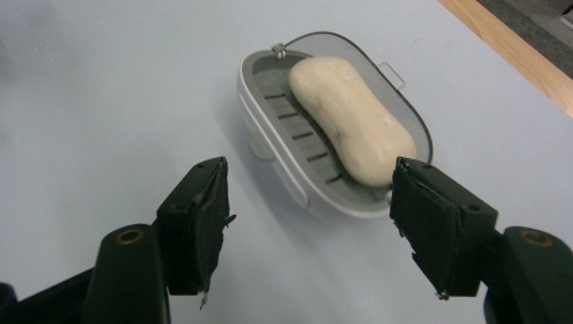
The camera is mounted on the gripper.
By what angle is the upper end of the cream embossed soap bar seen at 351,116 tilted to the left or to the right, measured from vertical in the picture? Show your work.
Ends: upper 304,56; lower 398,176
Result: 38 degrees left.
